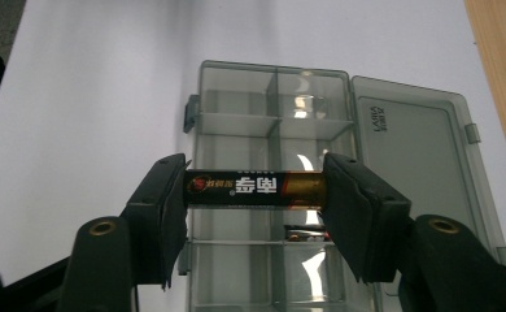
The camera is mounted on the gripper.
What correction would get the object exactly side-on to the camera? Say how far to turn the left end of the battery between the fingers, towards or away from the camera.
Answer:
Turn it 4 deg away from the camera
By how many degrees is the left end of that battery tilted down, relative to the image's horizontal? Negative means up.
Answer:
-1
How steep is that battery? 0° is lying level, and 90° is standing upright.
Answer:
6 deg
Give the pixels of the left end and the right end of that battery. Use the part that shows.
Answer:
184,189 and 325,191
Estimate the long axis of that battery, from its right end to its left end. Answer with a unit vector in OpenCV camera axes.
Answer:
(-1.00, -0.01, -0.06)
